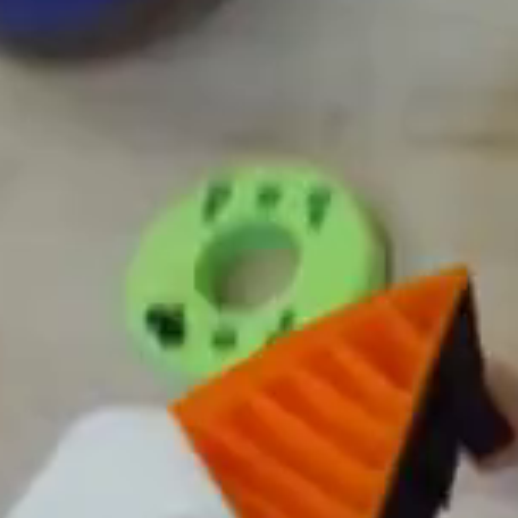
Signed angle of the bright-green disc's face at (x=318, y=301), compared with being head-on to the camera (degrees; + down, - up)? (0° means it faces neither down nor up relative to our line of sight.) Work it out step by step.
Normal (right, down, forward): (-0.36, -0.44, -0.82)
Result: -26
